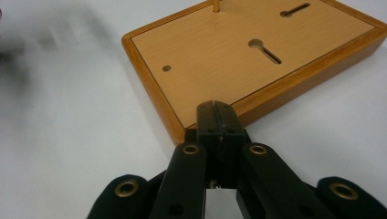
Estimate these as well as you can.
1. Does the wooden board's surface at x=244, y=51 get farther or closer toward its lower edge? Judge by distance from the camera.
closer
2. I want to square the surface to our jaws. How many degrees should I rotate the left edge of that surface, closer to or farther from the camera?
turn it 7° closer to the camera
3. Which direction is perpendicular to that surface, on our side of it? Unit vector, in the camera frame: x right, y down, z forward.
(-0.11, -0.55, -0.83)
